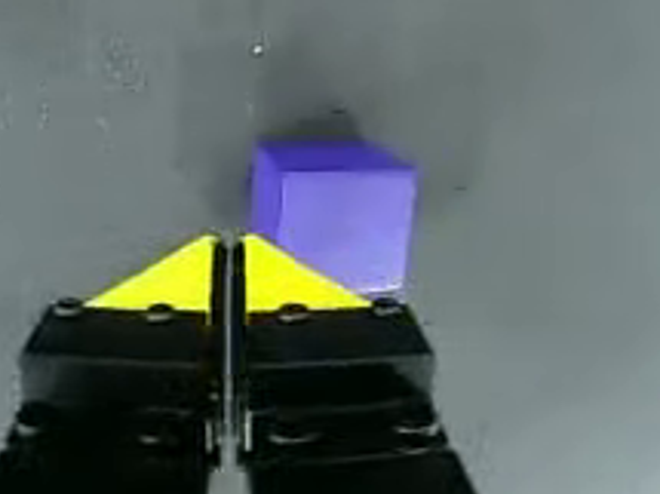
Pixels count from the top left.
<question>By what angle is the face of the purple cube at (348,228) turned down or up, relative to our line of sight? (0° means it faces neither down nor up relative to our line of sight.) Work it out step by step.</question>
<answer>Normal (right, down, forward): [0.28, 0.36, -0.89]
Result: 21° down.</answer>
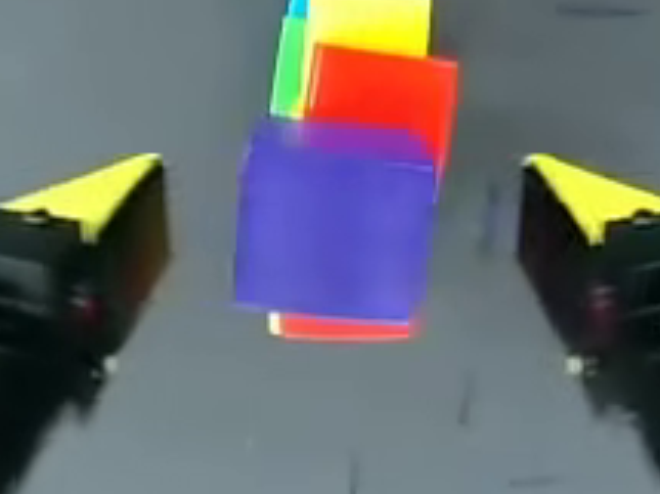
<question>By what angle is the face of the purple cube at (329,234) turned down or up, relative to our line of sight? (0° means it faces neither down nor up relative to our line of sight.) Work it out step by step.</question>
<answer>Normal (right, down, forward): [0.01, 0.45, -0.89]
Result: 26° down.</answer>
